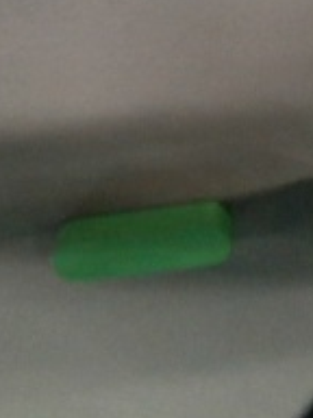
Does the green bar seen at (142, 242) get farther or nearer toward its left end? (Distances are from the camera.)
Farther
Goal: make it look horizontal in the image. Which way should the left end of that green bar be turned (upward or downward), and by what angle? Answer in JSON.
{"turn": "up", "degrees": 9}
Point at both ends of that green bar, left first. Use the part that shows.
(52, 257) and (231, 227)
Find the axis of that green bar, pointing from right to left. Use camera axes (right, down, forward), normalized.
[-0.98, 0.16, 0.15]
